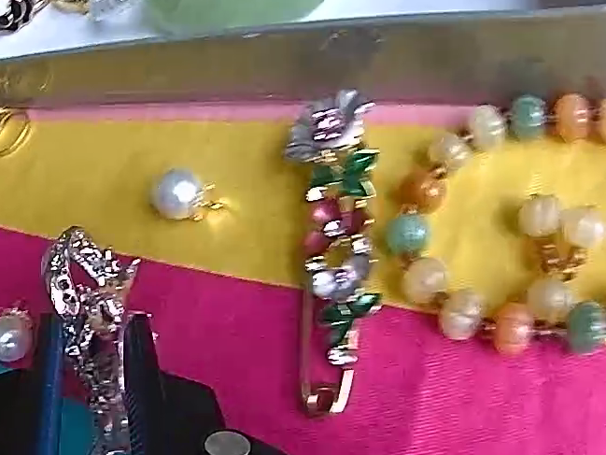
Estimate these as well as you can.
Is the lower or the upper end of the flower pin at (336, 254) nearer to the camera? lower
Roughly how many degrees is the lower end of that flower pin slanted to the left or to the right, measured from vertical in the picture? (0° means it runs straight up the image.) 1 degree left
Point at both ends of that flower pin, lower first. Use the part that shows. (327, 417) and (332, 91)
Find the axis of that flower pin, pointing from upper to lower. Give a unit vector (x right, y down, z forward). x=-0.01, y=0.97, z=-0.26
